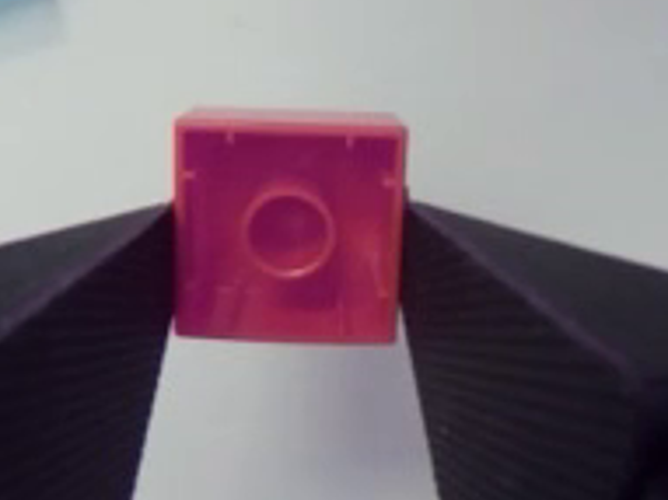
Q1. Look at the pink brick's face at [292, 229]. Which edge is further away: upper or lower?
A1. the lower edge

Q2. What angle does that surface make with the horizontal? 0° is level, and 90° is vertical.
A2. 9 deg

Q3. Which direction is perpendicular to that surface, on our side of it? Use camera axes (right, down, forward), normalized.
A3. [0.04, 0.29, -0.96]

